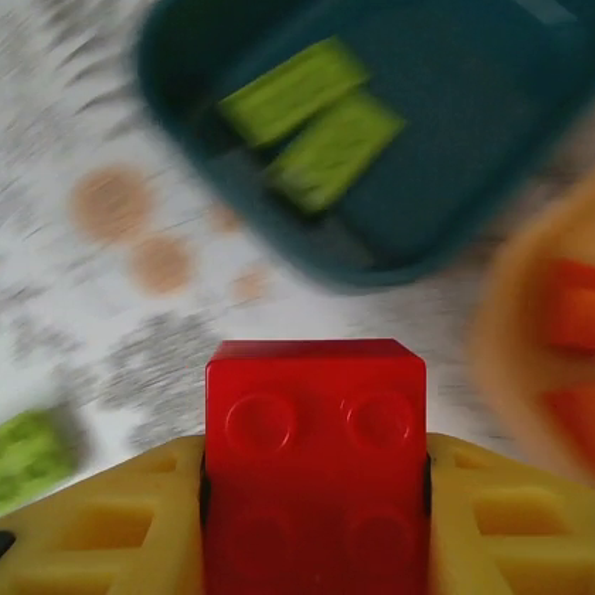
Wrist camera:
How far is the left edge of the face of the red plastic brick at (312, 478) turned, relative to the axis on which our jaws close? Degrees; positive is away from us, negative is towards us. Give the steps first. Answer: Normal (right, down, forward): (0.04, -0.11, -0.99)
Line between the fingertips: (1.00, -0.02, -0.02)
Result: -3
